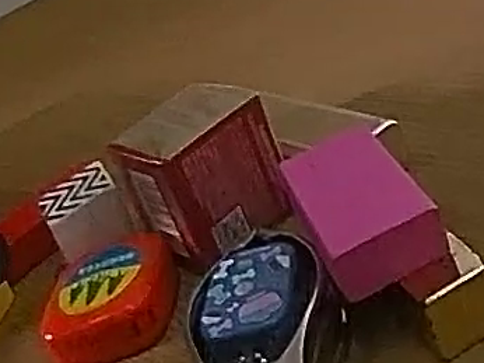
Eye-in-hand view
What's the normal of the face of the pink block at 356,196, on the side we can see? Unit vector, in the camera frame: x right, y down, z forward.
x=-0.39, y=-0.79, z=-0.47

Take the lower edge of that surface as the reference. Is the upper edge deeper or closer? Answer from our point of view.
deeper

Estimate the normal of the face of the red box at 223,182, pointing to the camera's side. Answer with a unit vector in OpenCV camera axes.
x=0.44, y=0.17, z=-0.88

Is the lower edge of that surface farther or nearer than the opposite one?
farther

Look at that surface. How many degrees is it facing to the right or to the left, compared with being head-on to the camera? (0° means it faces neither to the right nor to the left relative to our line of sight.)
26 degrees to the right

